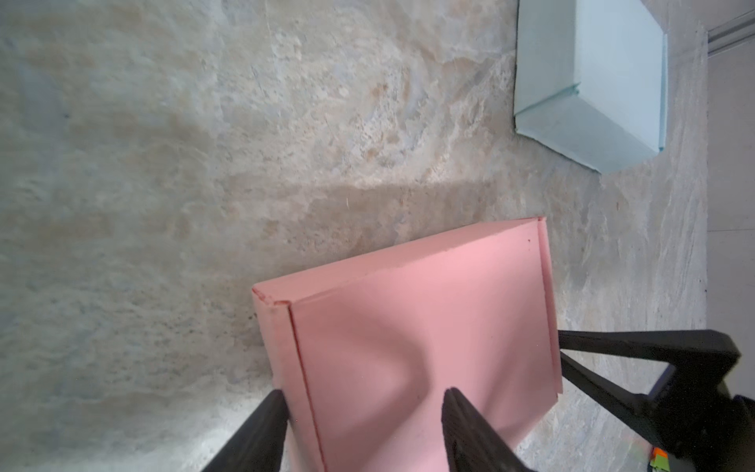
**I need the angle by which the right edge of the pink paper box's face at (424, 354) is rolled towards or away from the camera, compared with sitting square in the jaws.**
29° away from the camera

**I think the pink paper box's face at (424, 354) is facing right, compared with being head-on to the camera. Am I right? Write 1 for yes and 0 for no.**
1

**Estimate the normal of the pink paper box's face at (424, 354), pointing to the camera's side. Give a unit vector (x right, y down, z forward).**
x=0.54, y=-0.06, z=-0.84

